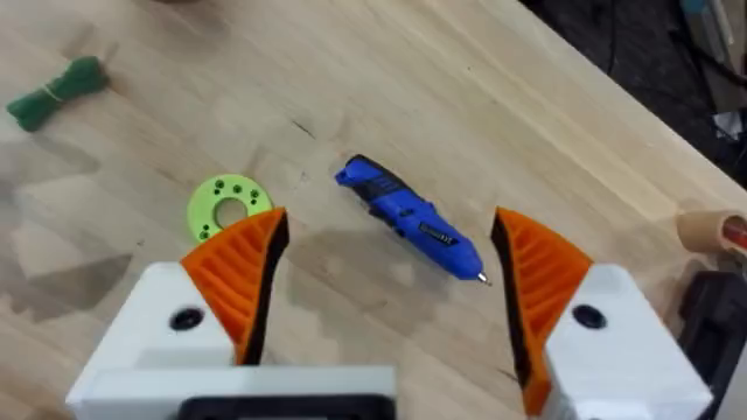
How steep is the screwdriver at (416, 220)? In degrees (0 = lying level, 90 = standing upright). 4 degrees.
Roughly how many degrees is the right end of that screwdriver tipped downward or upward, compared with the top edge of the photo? Down by 40 degrees.
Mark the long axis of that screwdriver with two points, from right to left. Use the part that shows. (489, 281) and (345, 162)
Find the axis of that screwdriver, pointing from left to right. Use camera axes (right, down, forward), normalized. (0.77, 0.64, 0.04)
